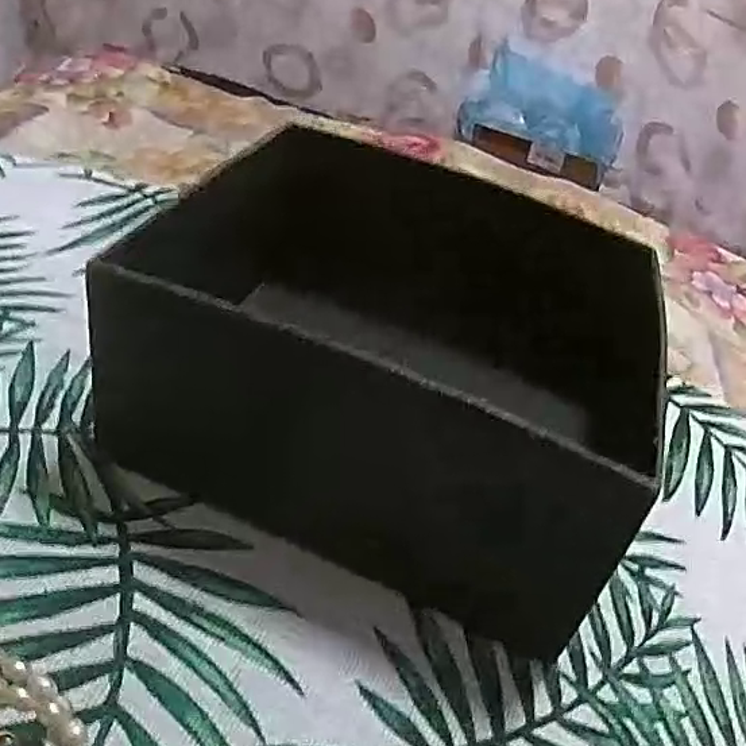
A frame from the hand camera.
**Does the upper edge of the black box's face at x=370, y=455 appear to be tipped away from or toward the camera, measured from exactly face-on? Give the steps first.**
Normal (right, down, forward): (-0.31, 0.50, -0.81)
Result: toward

